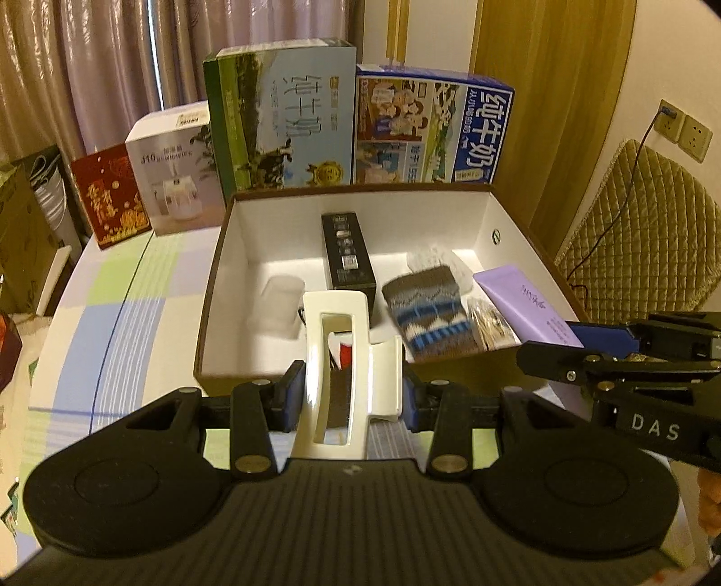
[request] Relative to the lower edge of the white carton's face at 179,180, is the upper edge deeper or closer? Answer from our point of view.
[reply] closer
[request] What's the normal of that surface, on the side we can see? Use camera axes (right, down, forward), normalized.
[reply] x=0.25, y=0.73, z=-0.63
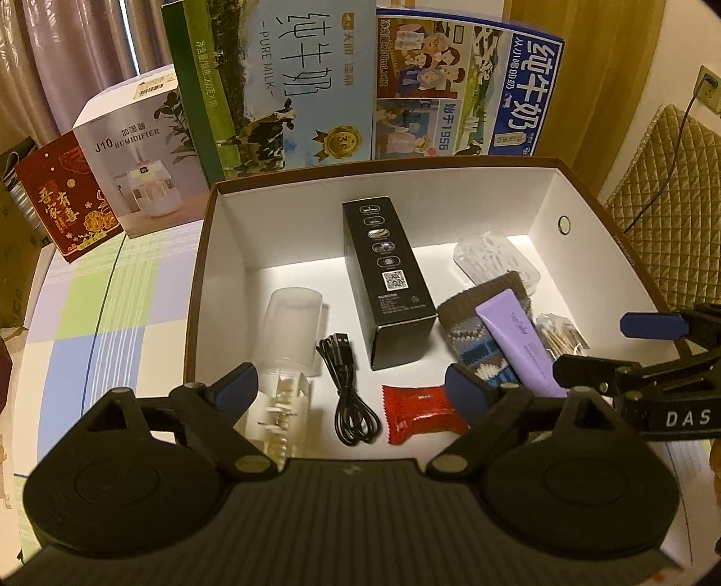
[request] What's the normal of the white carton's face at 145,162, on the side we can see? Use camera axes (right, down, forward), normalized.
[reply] x=0.28, y=0.79, z=-0.54
